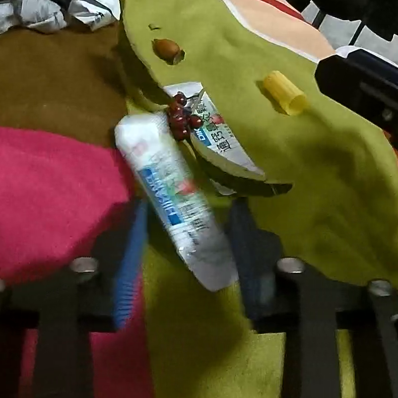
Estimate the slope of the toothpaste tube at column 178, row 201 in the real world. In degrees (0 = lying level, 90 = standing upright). 2 deg.
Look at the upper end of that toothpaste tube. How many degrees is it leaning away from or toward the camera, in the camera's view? 17 deg away from the camera.
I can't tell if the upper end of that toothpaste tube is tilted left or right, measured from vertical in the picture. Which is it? Left.
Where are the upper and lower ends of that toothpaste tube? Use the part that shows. column 133, row 112 and column 225, row 287
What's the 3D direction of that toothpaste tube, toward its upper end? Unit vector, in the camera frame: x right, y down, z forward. x=-0.47, y=-0.85, z=0.24
